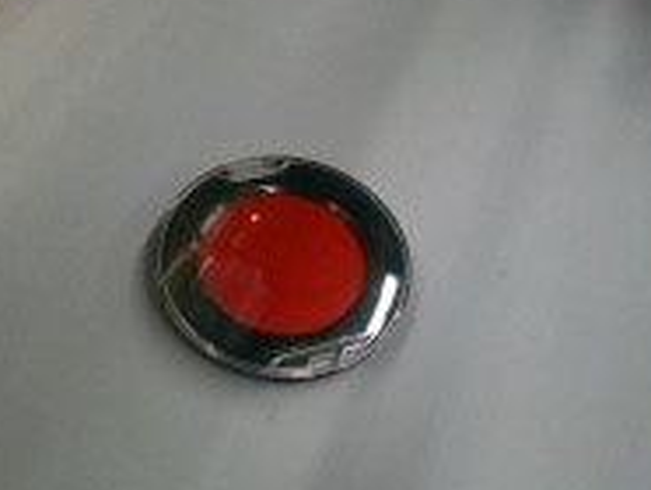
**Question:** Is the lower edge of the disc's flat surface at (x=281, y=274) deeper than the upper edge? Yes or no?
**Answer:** No.

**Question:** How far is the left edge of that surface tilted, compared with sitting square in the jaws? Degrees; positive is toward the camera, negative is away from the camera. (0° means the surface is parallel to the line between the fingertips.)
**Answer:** 7

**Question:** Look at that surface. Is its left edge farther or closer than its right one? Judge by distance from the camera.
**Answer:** Closer.

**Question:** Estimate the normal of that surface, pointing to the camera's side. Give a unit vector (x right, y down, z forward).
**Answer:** [0.18, -0.53, -0.83]

